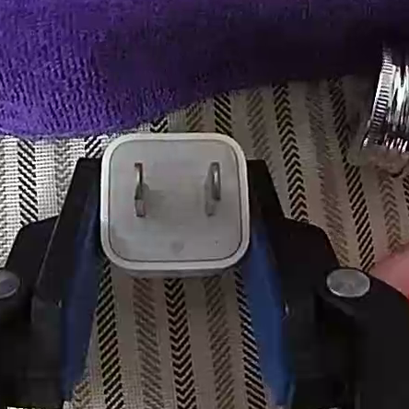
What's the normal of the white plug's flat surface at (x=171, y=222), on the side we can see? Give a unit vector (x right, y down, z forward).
[0.12, -0.09, -0.99]
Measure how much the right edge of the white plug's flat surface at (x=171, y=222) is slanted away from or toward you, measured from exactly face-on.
Away by 3°.
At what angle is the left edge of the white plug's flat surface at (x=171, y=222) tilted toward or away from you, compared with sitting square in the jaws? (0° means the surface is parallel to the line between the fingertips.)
Toward by 2°.
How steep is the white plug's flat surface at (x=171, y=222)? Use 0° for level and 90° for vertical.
4°.
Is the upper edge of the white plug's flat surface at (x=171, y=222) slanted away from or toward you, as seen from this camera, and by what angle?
Away by 3°.
